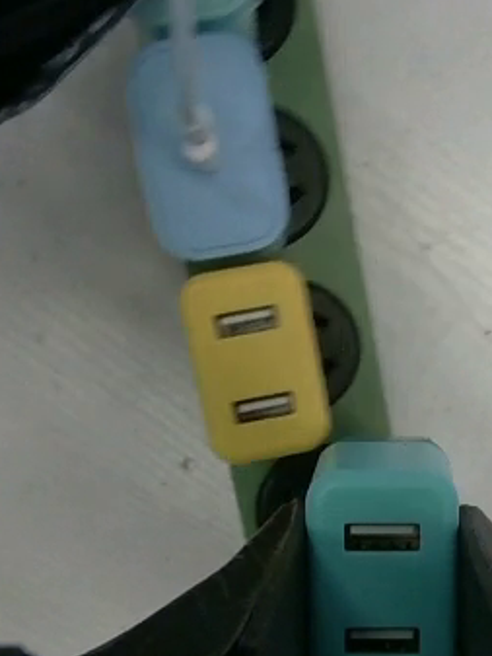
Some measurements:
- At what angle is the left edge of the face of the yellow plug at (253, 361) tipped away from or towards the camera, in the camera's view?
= away by 3 degrees
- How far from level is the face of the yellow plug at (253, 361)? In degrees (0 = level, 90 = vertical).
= 3 degrees
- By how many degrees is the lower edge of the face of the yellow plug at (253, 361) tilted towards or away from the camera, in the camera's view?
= away by 4 degrees
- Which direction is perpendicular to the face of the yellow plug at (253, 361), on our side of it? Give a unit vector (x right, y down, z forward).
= x=-0.06, y=0.03, z=-1.00
